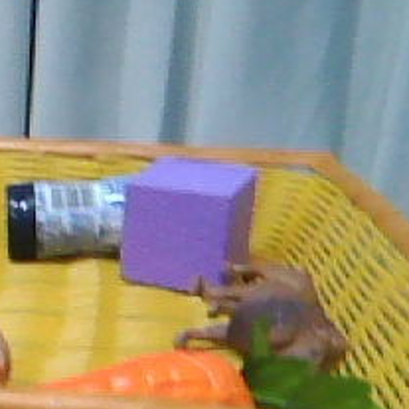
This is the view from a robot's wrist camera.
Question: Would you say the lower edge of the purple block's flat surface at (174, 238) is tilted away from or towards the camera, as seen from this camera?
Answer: away

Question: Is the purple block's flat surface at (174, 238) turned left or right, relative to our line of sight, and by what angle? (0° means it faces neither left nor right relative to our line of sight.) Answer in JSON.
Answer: {"direction": "left", "degrees": 20}

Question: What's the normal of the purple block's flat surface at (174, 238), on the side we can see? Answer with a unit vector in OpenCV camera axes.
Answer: [-0.31, 0.27, -0.91]

